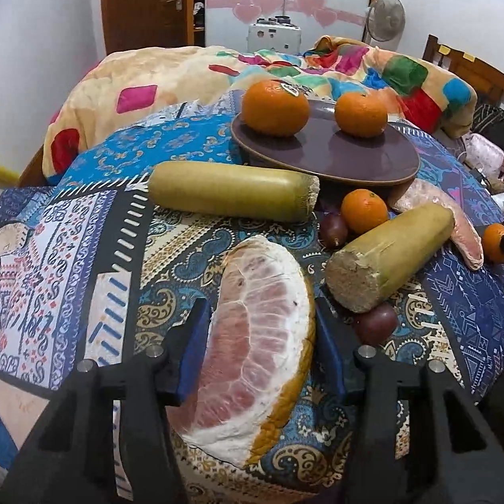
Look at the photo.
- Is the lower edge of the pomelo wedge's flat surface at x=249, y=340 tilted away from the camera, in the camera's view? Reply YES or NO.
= NO
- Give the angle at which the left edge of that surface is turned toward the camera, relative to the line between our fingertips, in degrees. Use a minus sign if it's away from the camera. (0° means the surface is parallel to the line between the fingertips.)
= -22
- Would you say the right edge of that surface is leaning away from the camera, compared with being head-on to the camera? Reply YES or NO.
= NO
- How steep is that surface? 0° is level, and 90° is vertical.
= 23 degrees.
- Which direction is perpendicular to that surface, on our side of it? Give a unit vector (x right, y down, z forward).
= [-0.38, -0.63, -0.68]
